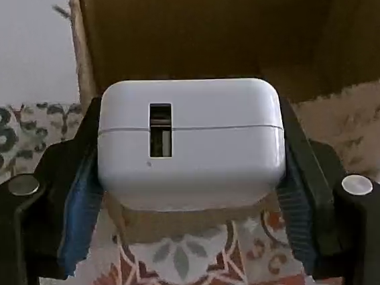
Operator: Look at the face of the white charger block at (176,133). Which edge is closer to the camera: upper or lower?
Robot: The lower edge
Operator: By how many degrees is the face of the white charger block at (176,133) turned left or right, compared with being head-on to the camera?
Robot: 1° left
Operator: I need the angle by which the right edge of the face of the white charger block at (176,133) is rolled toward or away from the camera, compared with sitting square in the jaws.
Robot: 1° toward the camera
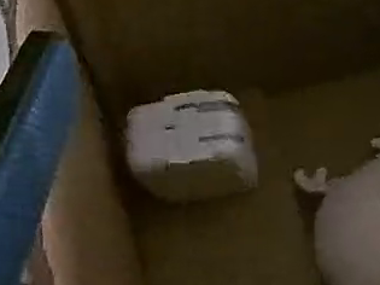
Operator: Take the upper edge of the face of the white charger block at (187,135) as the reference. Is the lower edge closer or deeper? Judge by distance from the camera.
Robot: Closer
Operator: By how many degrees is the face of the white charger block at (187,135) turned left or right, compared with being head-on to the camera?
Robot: 8° left
